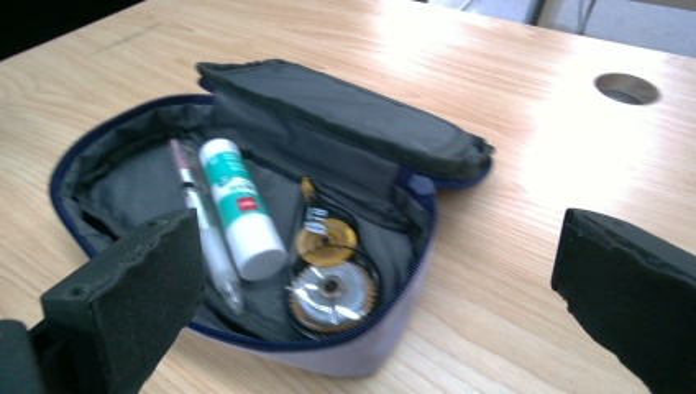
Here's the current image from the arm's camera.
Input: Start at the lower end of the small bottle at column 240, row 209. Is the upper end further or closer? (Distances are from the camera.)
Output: Further.
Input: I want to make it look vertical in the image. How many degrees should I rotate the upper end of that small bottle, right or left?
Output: Turn it 22 deg right.
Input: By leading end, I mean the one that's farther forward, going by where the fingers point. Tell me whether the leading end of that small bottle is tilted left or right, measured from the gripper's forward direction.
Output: Left.
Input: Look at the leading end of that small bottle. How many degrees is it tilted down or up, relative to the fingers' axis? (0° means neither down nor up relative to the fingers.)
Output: 32 deg up.
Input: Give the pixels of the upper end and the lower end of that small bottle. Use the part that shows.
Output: column 212, row 139 and column 268, row 277
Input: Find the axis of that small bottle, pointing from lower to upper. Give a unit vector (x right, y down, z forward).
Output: (-0.46, -0.68, 0.57)
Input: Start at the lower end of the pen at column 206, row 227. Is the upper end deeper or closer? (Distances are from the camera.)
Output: Deeper.
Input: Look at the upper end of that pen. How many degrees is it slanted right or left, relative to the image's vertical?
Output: 20 deg left.
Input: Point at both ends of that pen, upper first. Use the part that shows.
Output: column 175, row 139 and column 238, row 313
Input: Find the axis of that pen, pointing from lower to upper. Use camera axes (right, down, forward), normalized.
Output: (-0.49, -0.66, 0.58)
